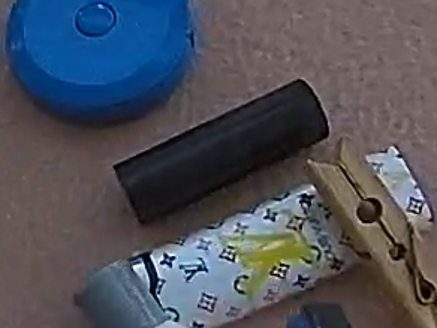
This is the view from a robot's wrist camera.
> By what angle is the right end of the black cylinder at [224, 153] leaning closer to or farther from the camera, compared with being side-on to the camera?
8° farther
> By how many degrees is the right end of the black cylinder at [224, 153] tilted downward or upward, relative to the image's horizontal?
25° up
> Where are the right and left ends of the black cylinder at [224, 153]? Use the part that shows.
[323, 106] and [124, 199]
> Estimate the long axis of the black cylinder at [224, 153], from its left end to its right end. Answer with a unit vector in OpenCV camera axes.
(0.90, -0.42, 0.12)
